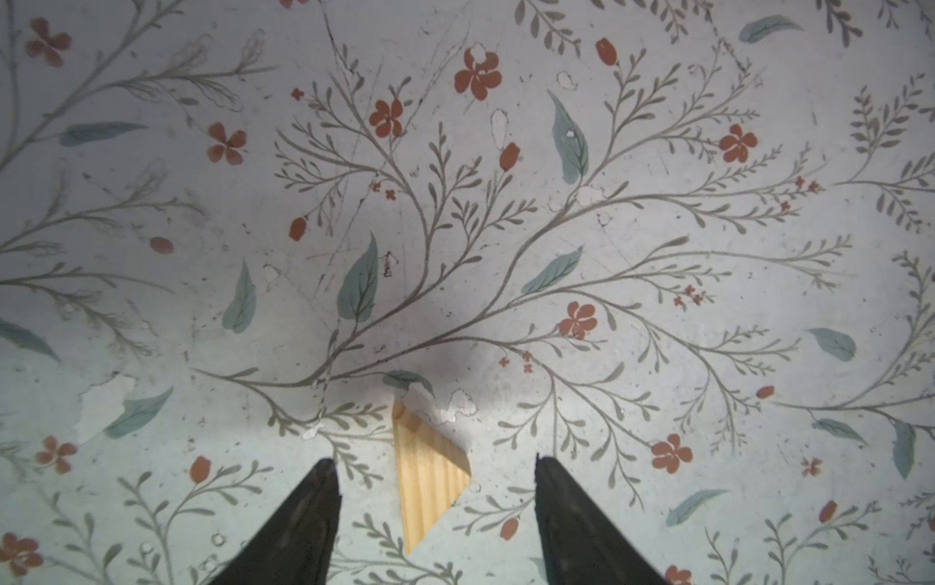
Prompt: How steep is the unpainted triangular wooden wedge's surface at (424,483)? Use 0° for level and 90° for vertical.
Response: 2°

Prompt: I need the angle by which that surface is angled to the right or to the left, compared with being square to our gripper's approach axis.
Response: Right by 1°

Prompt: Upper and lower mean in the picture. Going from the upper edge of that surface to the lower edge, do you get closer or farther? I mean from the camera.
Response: Farther

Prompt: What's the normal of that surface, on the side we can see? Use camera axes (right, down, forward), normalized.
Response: x=0.11, y=0.16, z=-0.98

